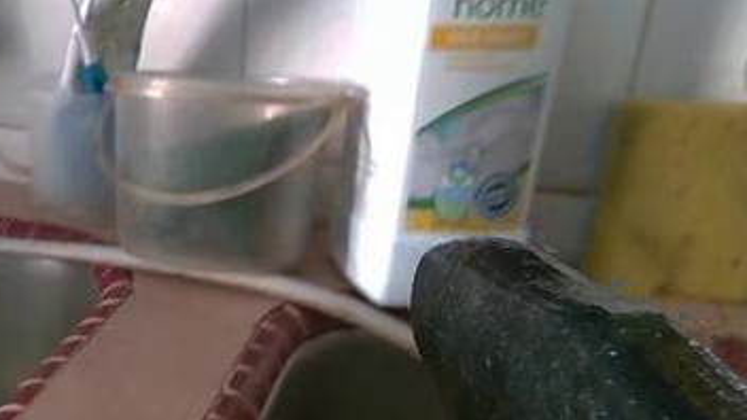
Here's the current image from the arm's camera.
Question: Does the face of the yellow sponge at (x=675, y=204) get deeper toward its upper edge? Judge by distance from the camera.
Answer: No.

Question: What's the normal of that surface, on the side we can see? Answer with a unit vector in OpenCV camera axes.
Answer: (-0.08, 0.26, -0.96)

